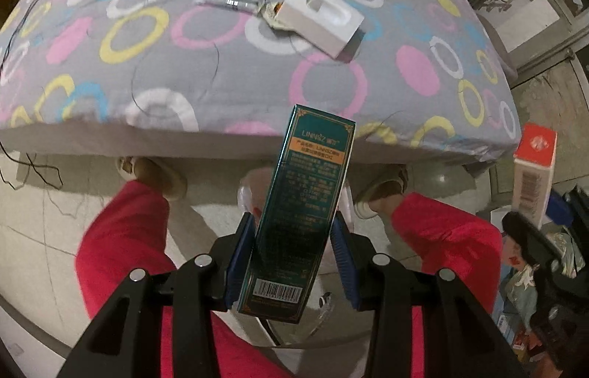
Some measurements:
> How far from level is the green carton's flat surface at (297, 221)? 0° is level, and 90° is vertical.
9°
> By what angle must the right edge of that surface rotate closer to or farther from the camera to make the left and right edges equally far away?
Turn it closer to the camera by 8°
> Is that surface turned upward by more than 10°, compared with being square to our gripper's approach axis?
Yes
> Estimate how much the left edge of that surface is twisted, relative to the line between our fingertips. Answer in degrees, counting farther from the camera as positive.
-5
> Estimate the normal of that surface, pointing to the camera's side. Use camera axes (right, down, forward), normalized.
(0.12, 0.01, -0.99)
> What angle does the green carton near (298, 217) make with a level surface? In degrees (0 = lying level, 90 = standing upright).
7°
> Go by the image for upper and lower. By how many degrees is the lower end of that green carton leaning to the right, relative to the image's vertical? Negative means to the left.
-16
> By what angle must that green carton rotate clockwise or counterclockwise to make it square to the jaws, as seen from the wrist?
Turn it CCW by 17°
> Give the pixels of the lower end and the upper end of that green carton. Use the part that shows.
(267, 321) and (326, 111)
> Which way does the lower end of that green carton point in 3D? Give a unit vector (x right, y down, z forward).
(-0.27, 0.96, -0.02)
